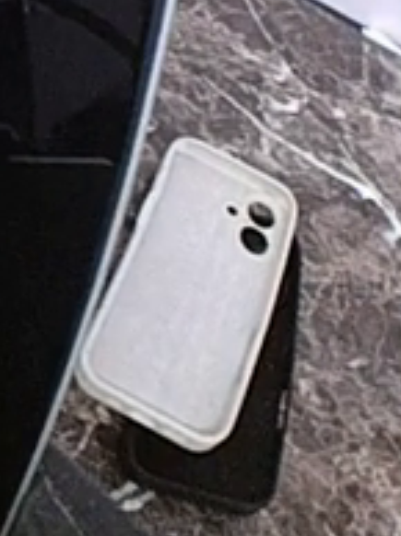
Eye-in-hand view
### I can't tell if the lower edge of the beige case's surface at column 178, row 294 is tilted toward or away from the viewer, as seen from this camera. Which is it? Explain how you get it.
Normal (right, down, forward): [0.48, -0.50, -0.72]
Result: Toward.

